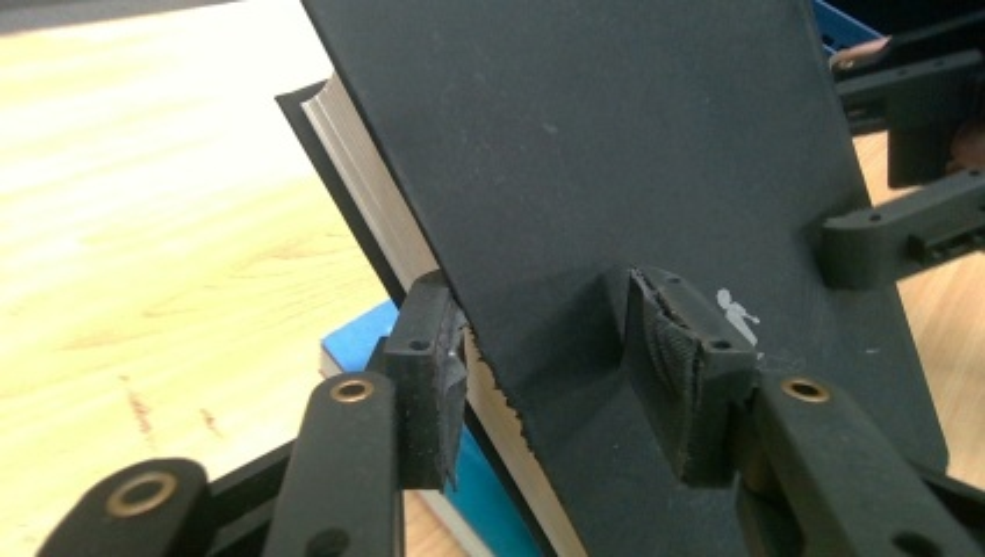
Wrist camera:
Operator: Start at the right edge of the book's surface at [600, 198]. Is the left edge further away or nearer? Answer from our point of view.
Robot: Nearer
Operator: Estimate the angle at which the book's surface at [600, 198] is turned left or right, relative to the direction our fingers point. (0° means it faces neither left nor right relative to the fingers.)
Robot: 25° right
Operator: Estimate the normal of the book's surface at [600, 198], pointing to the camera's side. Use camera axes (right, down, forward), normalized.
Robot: [0.41, -0.02, -0.91]
